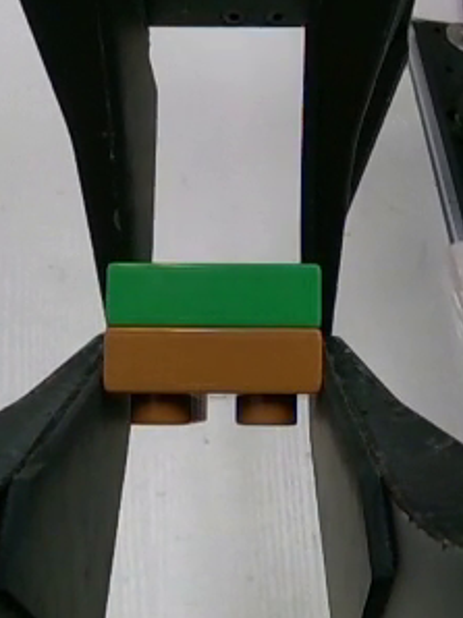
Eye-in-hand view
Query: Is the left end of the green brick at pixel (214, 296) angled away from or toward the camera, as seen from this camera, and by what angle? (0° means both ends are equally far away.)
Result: 4 deg away
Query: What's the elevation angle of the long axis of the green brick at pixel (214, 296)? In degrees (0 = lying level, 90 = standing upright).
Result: 16 deg
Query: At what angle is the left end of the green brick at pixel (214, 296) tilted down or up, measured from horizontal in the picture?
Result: 0 deg
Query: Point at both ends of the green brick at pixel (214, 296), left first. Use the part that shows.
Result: (106, 296) and (320, 296)
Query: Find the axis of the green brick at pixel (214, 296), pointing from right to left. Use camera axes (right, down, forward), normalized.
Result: [-1.00, 0.00, 0.04]
